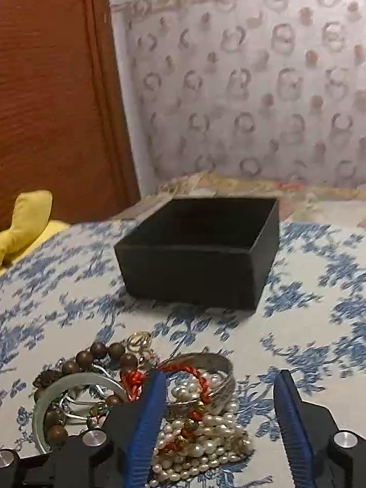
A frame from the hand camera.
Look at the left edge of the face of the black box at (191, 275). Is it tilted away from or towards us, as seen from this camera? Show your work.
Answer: Normal (right, down, forward): x=-0.40, y=0.47, z=-0.78
Result: Away from us.
